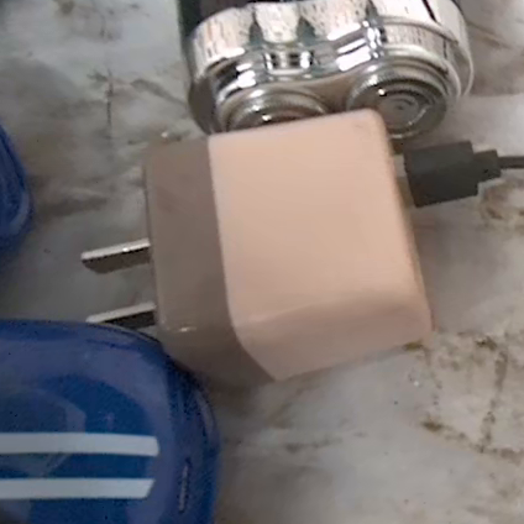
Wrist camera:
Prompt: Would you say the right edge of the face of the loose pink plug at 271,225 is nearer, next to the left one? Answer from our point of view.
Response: Yes

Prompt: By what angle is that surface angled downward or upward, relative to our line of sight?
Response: 29 degrees up

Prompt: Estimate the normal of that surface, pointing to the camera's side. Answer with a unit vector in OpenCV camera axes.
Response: (-0.30, -0.42, -0.86)

